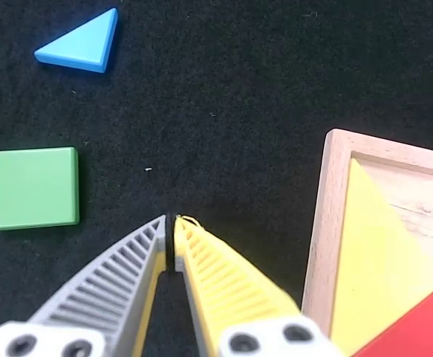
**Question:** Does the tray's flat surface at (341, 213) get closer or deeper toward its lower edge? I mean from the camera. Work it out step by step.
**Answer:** Normal (right, down, forward): (0.12, -0.24, -0.96)
Result: Closer

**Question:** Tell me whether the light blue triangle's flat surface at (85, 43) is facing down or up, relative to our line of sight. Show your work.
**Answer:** Normal (right, down, forward): (0.15, -0.26, -0.95)
Result: Up

